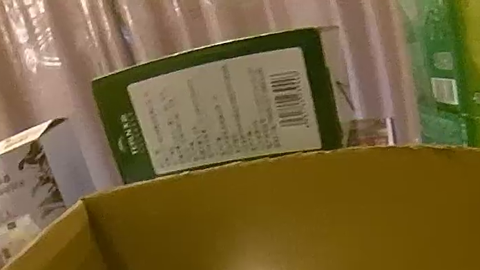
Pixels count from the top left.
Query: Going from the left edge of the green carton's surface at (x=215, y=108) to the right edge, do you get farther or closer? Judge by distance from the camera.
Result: closer
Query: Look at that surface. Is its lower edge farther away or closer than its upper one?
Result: farther away
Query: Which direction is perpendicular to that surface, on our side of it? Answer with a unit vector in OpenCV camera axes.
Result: [-0.22, 0.22, -0.95]
